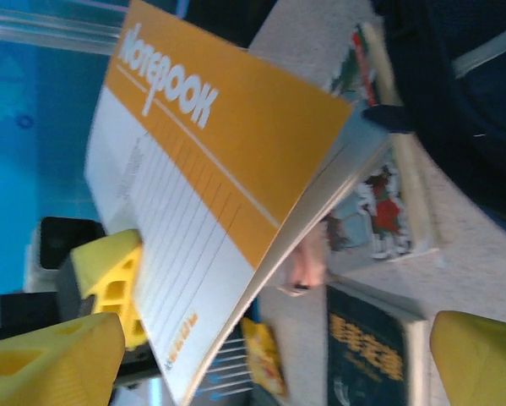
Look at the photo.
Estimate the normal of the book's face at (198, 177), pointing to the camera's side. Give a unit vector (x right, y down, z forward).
(-0.73, -0.11, -0.67)
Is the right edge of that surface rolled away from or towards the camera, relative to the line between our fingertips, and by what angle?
43° towards the camera
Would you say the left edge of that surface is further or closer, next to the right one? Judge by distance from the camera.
Further
